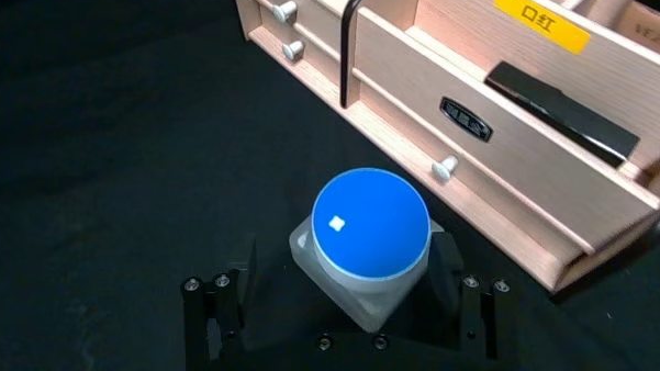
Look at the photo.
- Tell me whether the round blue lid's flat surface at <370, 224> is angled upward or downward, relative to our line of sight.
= Up.
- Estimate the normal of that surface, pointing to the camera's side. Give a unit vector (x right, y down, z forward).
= [-0.04, -0.49, -0.87]
